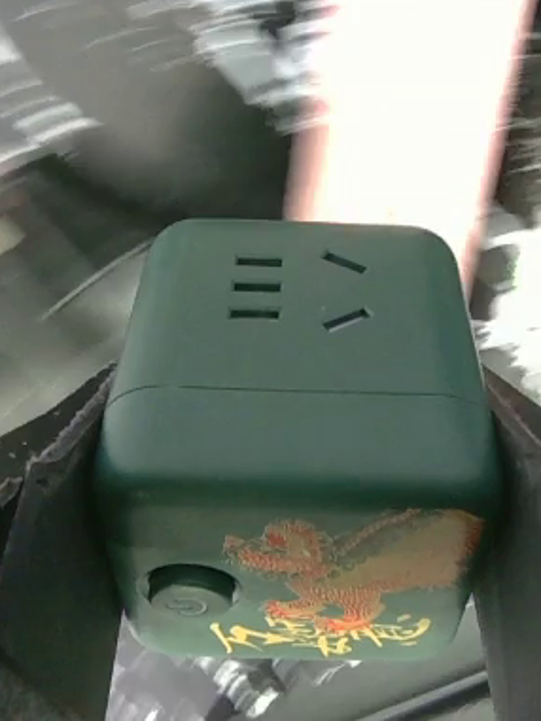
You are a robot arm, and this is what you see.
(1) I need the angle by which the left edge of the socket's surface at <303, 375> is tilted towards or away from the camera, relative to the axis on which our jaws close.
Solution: Towards by 2°
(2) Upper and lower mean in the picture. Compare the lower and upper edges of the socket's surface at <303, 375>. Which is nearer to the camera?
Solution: Lower
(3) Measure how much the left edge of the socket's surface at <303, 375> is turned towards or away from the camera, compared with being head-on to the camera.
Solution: Towards by 2°
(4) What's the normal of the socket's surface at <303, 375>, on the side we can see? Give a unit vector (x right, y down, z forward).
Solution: x=-0.01, y=-0.66, z=-0.75
